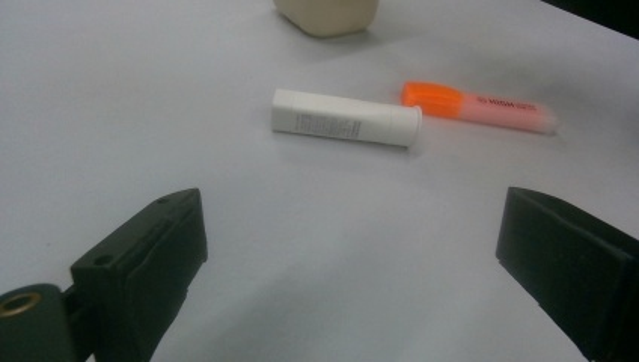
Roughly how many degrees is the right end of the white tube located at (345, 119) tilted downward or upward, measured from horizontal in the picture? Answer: down by 7 degrees
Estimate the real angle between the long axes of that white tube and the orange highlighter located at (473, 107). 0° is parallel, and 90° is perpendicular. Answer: 5 degrees
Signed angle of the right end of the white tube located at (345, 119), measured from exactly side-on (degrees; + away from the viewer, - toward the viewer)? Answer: 6
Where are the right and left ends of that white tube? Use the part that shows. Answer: (419, 128) and (272, 110)
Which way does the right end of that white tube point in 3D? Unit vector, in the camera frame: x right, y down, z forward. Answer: x=0.99, y=0.11, z=0.04
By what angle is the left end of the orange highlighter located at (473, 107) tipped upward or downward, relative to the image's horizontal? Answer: up by 12 degrees
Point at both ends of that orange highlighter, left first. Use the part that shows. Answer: (402, 92) and (556, 125)
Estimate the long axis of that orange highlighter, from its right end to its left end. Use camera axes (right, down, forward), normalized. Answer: x=-0.98, y=-0.19, z=-0.06
